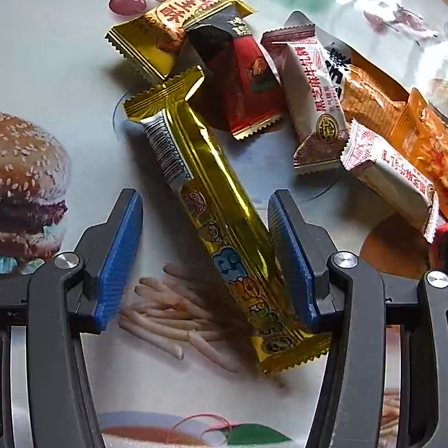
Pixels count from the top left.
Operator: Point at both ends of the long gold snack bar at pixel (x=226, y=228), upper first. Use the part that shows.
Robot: (x=154, y=86) and (x=302, y=364)
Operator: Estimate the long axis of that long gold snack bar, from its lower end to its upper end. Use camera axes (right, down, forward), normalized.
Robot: (-0.46, -0.89, -0.01)
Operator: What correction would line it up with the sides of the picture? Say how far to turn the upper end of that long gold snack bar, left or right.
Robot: Turn it 28° right.
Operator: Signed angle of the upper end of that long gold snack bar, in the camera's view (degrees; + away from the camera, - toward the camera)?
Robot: -2
